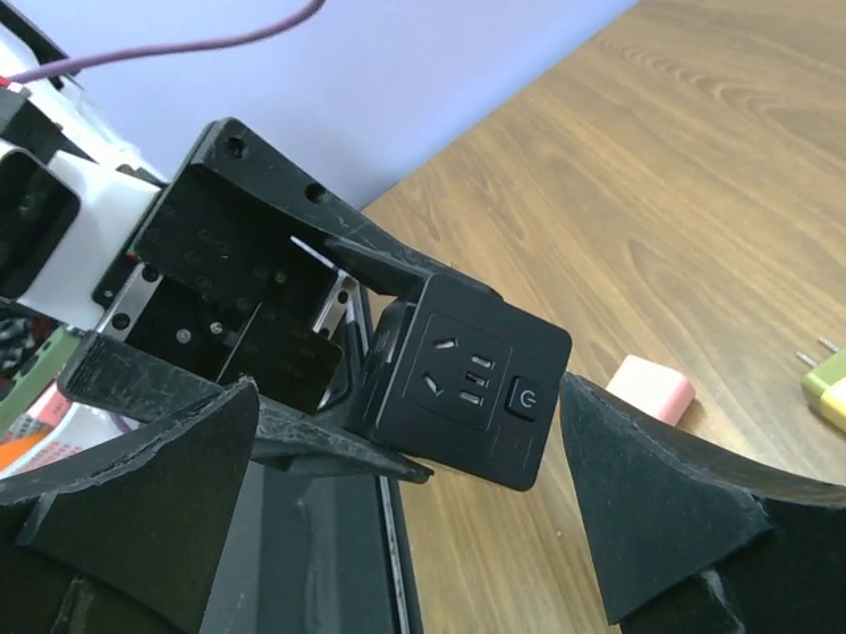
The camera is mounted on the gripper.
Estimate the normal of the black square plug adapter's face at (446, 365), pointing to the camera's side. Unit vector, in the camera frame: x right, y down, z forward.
[0.24, -0.19, -0.95]
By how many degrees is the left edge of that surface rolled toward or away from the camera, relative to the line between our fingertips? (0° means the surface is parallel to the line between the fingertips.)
14° toward the camera.
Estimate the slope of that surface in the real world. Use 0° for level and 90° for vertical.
58°.
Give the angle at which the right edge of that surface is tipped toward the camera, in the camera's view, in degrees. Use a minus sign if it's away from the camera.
-16
